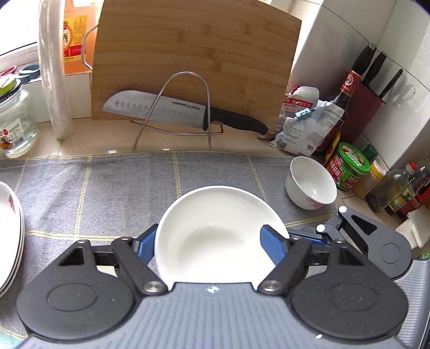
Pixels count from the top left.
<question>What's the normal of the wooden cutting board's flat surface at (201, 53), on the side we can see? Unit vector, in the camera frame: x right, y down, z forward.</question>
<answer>x=0.29, y=0.53, z=-0.80</answer>
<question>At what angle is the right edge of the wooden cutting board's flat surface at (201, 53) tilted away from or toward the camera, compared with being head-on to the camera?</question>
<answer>13 degrees away</answer>
